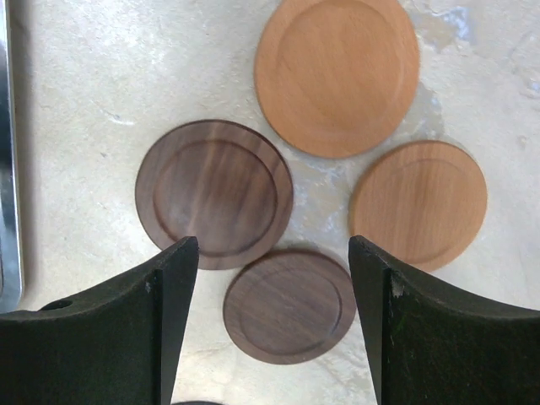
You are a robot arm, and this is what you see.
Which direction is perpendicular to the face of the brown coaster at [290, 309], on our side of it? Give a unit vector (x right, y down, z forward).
(0.11, 0.29, -0.95)
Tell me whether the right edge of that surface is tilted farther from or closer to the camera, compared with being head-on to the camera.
farther
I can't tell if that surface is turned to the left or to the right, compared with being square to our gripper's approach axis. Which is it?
right
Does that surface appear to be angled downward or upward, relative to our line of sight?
down
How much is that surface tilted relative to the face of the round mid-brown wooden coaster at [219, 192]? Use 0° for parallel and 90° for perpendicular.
2°
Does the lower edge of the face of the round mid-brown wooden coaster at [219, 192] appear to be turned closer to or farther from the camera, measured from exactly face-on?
farther
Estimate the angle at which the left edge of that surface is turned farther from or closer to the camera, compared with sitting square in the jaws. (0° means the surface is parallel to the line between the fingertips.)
closer by 7°
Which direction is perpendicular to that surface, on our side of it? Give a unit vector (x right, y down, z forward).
(0.10, 0.33, -0.94)
